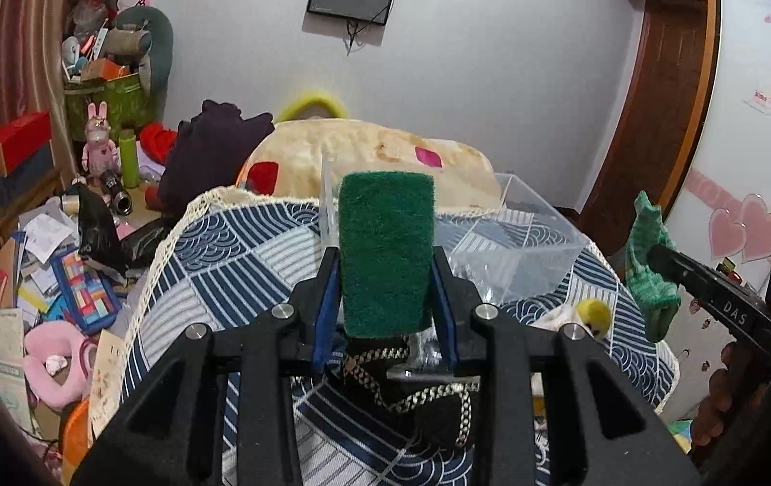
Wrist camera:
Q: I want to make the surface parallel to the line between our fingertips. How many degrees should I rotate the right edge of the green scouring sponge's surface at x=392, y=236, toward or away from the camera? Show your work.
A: Normal (right, down, forward): [0.07, 0.08, -0.99]
Line between the fingertips: [1.00, 0.00, 0.01]
Result: turn it toward the camera by 3°
